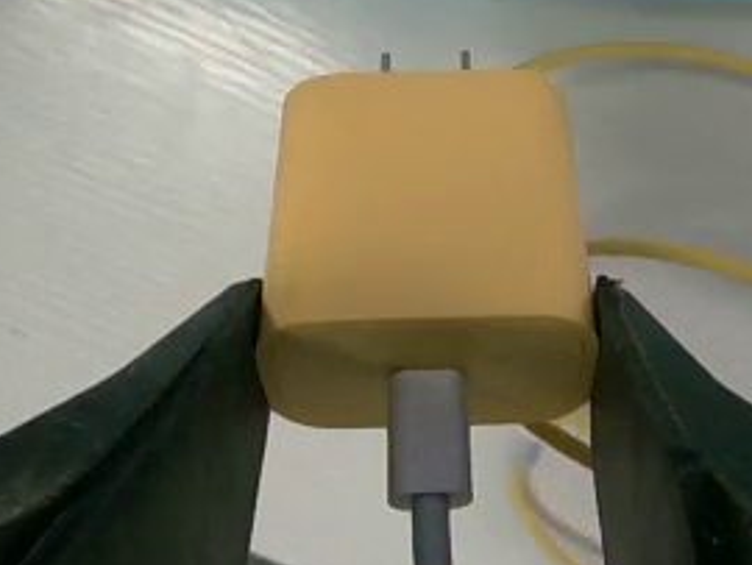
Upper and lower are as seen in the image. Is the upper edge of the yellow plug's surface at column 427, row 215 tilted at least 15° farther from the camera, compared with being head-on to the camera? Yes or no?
Yes.

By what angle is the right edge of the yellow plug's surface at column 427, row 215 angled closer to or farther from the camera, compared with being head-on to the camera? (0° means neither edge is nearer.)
Closer by 3°.

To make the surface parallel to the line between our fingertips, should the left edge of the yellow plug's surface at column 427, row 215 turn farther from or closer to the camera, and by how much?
0°.

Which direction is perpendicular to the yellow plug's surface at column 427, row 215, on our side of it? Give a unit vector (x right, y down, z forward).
(-0.08, -0.56, -0.83)

